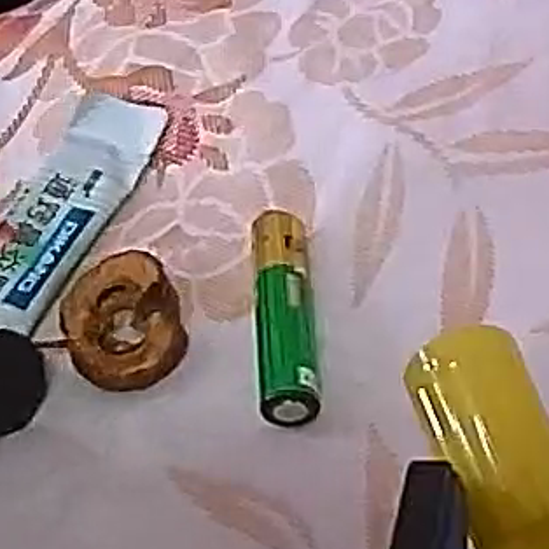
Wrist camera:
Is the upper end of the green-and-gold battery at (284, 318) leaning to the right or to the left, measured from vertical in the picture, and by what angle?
5° to the left
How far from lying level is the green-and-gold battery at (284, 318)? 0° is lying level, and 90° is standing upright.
2°
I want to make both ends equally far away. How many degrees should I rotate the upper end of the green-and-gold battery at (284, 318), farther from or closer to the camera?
Turn it 41° closer to the camera
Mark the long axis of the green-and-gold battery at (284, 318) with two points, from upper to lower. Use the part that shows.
(276, 210) and (293, 426)
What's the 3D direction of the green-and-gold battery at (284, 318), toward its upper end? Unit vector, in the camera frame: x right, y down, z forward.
(-0.05, -0.73, 0.68)
